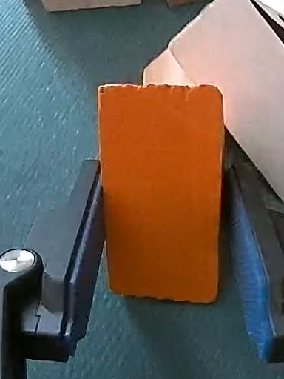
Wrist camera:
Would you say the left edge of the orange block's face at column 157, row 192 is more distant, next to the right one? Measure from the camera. Yes
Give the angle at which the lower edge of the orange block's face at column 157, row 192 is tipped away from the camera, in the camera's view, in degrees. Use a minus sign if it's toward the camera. 23
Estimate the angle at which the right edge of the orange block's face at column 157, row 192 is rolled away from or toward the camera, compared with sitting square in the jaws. Toward the camera by 8°
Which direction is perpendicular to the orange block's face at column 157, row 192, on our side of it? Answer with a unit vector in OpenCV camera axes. [-0.17, 0.38, -0.91]
